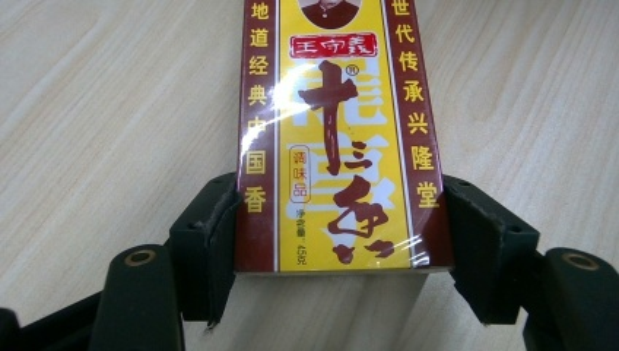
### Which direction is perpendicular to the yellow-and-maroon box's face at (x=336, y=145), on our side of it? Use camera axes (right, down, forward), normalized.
x=-0.02, y=-0.30, z=-0.96

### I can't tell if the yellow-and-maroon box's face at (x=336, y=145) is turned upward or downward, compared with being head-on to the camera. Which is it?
up

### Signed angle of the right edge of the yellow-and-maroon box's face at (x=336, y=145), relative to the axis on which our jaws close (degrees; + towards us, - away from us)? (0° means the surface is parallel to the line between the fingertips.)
1

